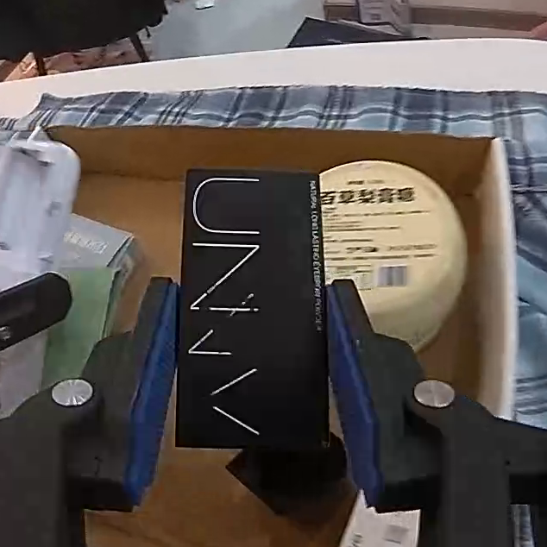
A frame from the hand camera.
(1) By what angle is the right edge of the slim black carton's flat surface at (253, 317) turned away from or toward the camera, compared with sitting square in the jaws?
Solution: 0°
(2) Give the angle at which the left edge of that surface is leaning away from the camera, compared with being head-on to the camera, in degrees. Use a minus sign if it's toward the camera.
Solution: -1
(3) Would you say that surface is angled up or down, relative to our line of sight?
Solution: up
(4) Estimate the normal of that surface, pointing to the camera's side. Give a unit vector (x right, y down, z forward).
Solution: (0.05, -0.28, -0.96)
